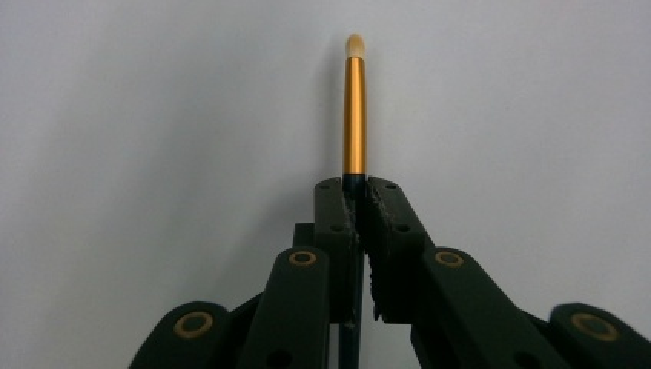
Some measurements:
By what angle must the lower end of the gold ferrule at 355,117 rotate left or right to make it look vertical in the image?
turn it right by 1°

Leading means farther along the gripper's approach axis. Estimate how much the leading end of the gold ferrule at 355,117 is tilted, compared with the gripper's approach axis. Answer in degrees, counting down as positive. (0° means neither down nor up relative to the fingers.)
-69

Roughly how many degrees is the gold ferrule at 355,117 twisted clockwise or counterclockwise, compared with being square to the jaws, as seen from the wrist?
clockwise by 1°

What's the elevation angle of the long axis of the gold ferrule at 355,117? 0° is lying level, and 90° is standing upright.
4°

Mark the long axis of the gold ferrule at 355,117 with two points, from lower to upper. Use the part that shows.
354,173 and 355,57

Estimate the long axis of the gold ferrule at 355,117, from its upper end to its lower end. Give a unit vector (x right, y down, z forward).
x=-0.02, y=1.00, z=-0.07

